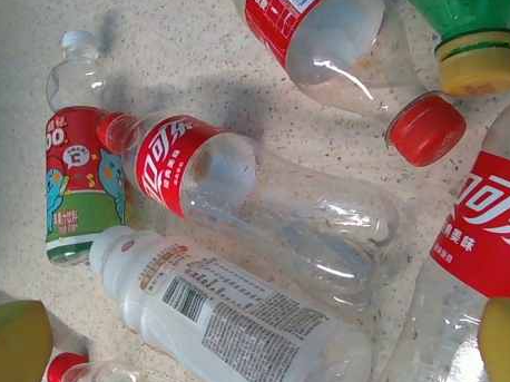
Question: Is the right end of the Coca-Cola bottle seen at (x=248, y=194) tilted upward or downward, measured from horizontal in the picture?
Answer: down

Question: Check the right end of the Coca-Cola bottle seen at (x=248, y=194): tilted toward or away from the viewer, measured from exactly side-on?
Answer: toward

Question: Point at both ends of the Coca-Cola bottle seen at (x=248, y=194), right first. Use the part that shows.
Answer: (x=397, y=269) and (x=101, y=120)

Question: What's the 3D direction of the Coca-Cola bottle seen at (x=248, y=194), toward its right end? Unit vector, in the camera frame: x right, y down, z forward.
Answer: (0.75, 0.37, -0.54)

